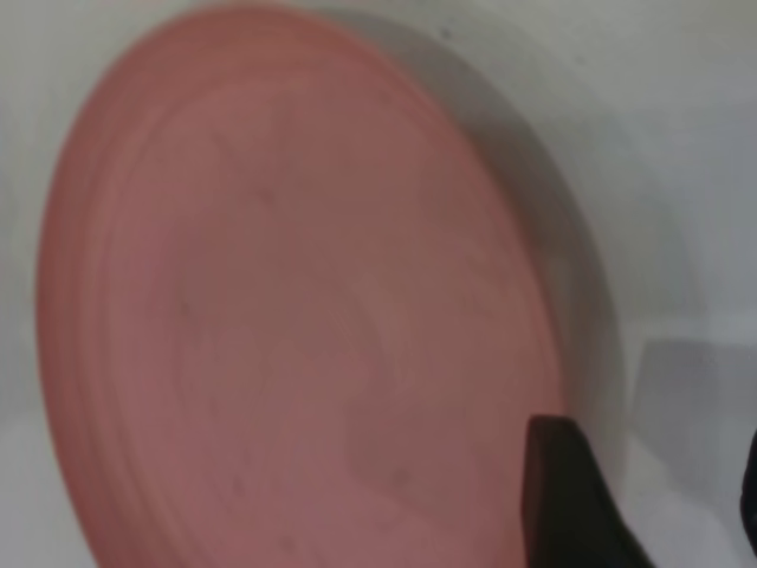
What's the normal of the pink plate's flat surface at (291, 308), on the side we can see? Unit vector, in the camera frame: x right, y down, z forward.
x=-0.59, y=0.10, z=-0.80
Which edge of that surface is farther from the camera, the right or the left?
left
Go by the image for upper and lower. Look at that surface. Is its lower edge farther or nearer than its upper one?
farther
